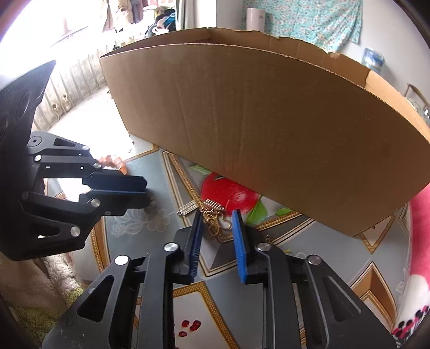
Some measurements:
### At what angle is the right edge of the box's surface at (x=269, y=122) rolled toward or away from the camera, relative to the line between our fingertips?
31° toward the camera

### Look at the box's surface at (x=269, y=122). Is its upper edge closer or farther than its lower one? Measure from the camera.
closer

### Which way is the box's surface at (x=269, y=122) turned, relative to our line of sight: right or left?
left

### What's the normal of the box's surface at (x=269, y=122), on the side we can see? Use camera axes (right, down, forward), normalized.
[-0.52, 0.73, -0.45]

